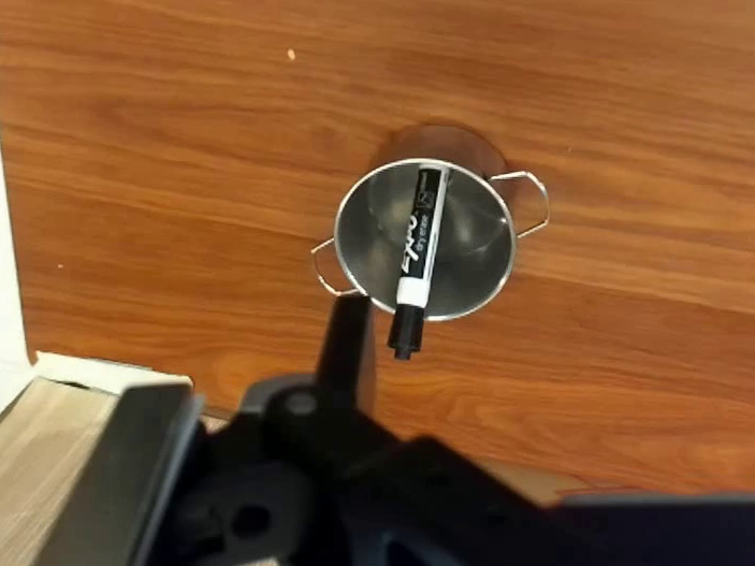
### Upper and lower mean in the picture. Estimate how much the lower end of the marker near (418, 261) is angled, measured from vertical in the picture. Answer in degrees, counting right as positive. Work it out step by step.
Ends: lower (401, 359); upper (434, 164)
Result: -10

